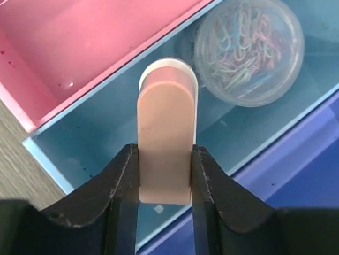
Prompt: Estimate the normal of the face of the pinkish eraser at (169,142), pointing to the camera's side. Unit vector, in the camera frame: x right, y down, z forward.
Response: x=0.01, y=0.46, z=-0.89

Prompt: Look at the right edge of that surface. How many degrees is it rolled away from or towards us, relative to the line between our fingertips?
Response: away from us by 1 degree

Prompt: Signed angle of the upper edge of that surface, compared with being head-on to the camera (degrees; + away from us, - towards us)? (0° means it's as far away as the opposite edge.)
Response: -30

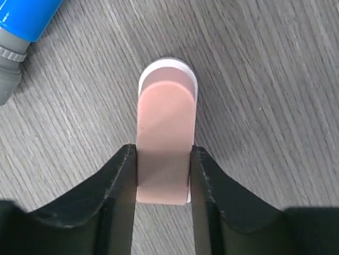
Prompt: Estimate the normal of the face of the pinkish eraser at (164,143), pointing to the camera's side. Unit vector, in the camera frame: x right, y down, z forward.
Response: x=0.02, y=0.36, z=-0.93

